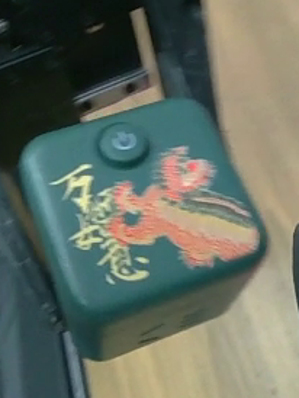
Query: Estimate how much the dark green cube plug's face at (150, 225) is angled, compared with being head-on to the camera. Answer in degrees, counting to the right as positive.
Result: 1
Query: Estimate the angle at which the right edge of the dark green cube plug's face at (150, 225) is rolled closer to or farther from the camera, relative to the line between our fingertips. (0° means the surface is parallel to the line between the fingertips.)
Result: Farther by 2°.
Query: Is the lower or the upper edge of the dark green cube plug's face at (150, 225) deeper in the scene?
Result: Upper.
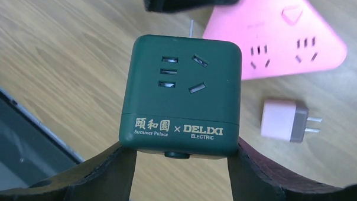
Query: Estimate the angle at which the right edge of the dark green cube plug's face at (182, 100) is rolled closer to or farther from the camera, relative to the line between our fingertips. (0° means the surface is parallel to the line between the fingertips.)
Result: Farther by 2°.
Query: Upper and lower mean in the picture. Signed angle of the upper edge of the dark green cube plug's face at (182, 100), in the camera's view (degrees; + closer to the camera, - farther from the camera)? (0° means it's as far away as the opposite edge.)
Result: -15
